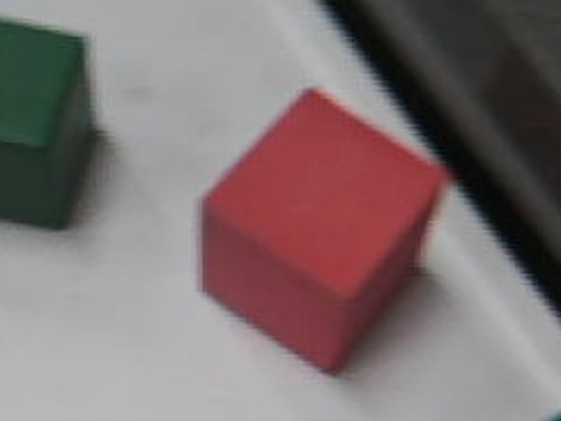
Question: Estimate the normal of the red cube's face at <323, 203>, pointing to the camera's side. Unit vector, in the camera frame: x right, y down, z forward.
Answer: (0.07, -0.51, -0.86)

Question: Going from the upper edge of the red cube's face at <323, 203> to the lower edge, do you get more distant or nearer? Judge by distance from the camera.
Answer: nearer

